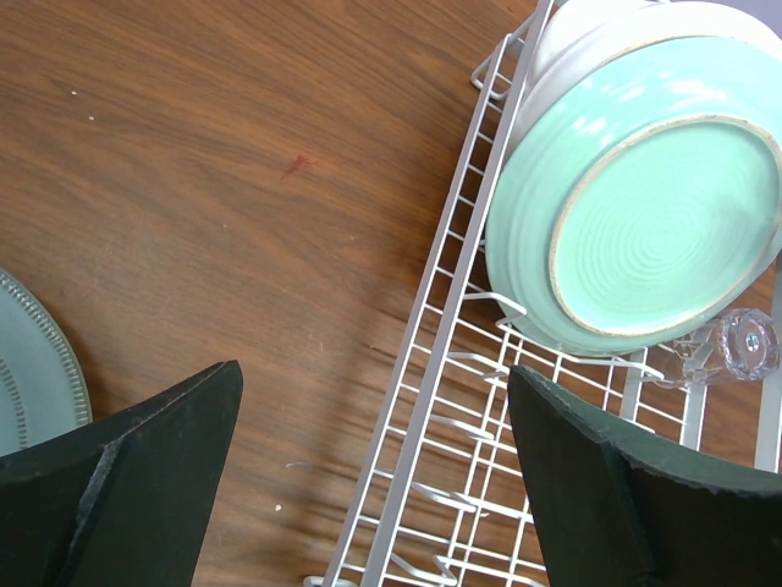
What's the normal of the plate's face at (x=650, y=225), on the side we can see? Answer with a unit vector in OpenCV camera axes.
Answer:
[0.09, 0.51, -0.86]
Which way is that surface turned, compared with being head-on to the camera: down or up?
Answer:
down
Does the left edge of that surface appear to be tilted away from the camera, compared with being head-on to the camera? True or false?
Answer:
false
